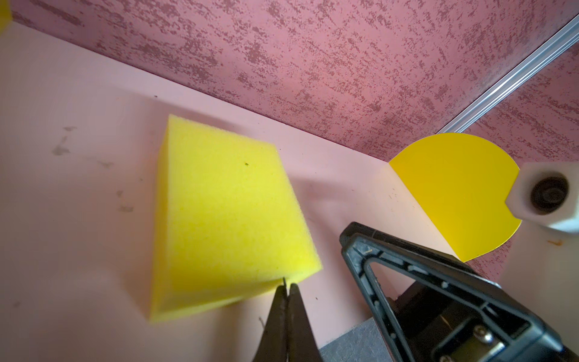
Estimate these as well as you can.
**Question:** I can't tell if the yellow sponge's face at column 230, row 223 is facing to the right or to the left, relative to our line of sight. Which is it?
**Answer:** Right

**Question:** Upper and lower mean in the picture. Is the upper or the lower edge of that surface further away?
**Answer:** Upper

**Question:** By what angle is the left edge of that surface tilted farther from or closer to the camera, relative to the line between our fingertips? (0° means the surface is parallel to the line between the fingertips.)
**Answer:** Closer by 33 degrees

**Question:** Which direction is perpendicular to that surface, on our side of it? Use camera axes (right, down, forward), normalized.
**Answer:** [0.56, -0.57, -0.60]

